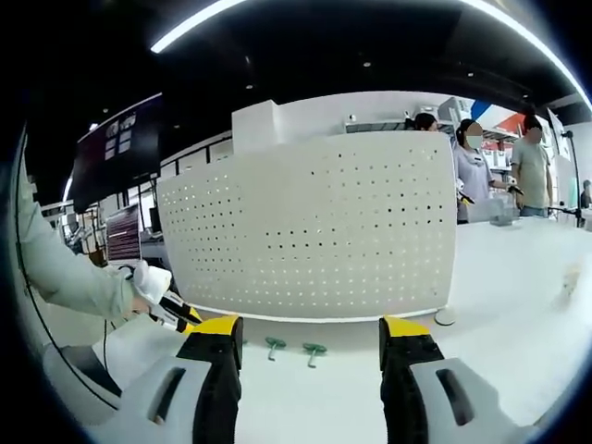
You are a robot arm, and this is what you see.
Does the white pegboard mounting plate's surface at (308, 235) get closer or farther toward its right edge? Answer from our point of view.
closer
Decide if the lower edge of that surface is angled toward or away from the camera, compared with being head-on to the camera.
away from the camera
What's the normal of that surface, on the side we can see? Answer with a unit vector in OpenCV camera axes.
(-0.26, 0.17, -0.95)
